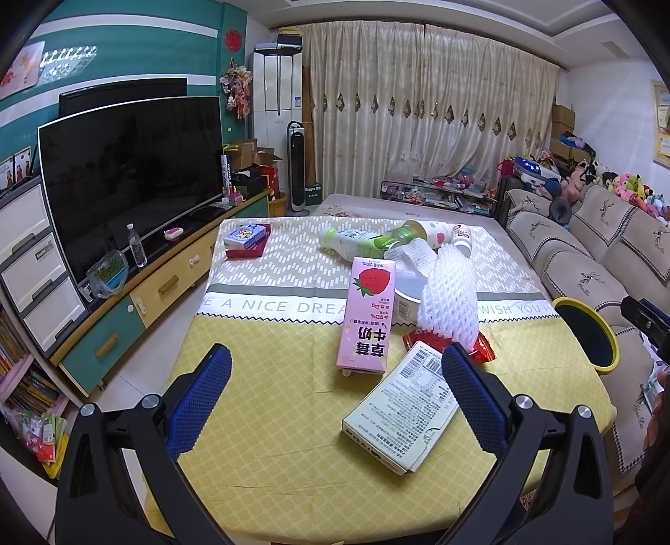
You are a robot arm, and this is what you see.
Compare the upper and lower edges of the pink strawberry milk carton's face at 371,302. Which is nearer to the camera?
lower
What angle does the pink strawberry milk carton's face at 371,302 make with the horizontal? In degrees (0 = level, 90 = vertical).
31°
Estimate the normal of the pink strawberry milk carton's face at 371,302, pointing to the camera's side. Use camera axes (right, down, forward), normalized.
[-0.11, -0.44, -0.89]
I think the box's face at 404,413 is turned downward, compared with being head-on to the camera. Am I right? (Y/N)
N
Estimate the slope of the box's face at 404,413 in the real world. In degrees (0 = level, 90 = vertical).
4°
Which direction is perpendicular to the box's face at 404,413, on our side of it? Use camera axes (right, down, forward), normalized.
[-0.02, -0.79, -0.61]
